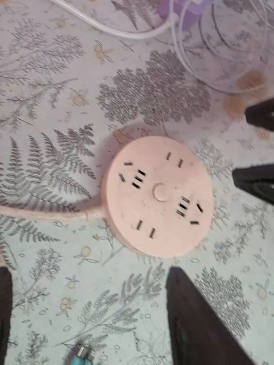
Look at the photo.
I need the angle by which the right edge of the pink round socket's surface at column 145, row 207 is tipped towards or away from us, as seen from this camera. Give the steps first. Normal (right, down, forward): x=0.26, y=-0.15, z=-0.95
Result: 17 degrees away
